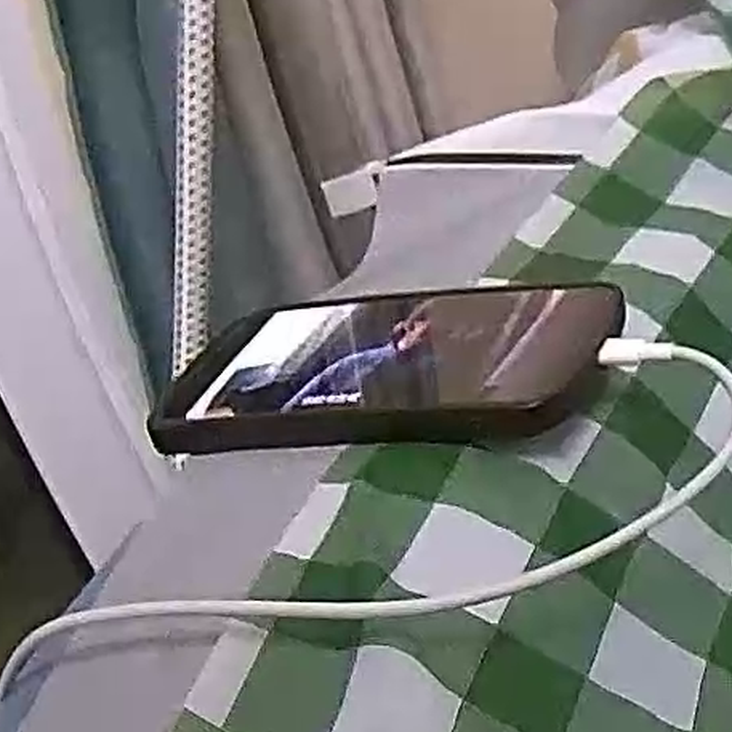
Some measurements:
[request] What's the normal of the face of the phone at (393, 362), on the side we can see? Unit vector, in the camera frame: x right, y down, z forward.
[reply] [-0.28, -0.85, -0.44]
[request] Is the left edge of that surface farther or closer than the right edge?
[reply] Farther
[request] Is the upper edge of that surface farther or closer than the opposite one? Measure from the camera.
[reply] Farther
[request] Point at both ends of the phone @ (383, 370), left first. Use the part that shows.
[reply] (147, 400) and (625, 351)
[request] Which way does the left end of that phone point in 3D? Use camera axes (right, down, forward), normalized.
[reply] [-0.89, 0.06, 0.44]
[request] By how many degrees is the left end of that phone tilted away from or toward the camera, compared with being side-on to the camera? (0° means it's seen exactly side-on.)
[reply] 27° away
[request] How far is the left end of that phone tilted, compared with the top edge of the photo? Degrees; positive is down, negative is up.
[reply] 6
